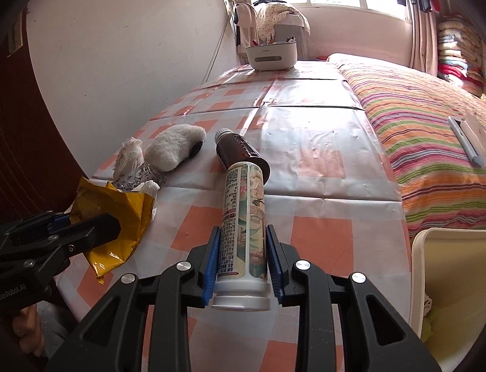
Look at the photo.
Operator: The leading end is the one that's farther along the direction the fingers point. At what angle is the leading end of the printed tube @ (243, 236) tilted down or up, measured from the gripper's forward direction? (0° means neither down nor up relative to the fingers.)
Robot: up by 34 degrees
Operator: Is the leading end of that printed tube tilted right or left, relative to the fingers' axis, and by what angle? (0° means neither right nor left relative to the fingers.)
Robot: right by 1 degree
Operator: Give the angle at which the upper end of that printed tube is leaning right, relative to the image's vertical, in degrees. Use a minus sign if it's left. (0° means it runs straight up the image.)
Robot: 1
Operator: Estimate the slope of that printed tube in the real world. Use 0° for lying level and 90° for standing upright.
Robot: 4 degrees
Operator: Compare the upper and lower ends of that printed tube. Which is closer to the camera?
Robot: lower
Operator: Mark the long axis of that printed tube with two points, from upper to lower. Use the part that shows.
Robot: (244, 161) and (241, 311)
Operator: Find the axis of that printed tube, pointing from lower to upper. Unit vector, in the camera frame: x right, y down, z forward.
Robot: (0.02, -0.76, 0.65)
